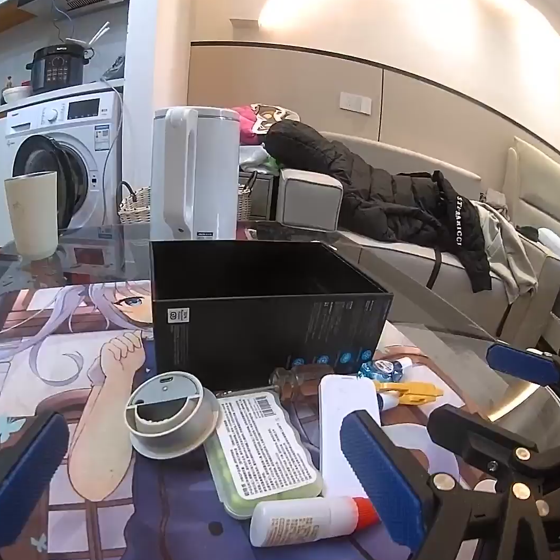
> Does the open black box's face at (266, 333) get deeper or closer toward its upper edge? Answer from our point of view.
Closer
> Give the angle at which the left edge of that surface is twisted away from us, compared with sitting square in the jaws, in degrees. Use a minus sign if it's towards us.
-10
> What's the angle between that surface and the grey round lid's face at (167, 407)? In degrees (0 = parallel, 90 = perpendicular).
89°
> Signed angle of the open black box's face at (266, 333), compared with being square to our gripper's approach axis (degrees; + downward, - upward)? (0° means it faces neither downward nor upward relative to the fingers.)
15
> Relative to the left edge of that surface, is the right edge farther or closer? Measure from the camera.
Farther
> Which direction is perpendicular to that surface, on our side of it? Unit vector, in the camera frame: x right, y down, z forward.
x=0.37, y=0.40, z=-0.84
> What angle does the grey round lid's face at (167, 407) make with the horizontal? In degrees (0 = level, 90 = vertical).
22°
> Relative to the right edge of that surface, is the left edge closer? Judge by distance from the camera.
No
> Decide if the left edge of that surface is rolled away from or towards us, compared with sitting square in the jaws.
Away
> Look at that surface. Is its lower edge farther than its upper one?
No
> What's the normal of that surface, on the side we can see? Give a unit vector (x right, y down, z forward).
x=-0.21, y=-0.86, z=-0.47
